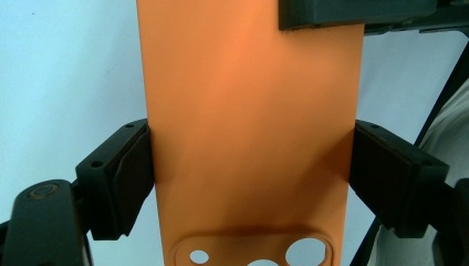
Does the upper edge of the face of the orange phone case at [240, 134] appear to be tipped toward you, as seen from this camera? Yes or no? yes
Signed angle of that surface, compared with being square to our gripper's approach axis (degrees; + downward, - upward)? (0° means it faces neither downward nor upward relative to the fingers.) -4
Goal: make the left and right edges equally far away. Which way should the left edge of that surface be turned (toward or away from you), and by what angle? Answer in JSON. {"turn": "away", "degrees": 3}
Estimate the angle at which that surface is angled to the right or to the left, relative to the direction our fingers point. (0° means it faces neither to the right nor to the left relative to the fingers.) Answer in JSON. {"direction": "right", "degrees": 1}
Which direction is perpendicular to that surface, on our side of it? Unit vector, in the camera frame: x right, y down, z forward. x=0.02, y=0.23, z=-0.97
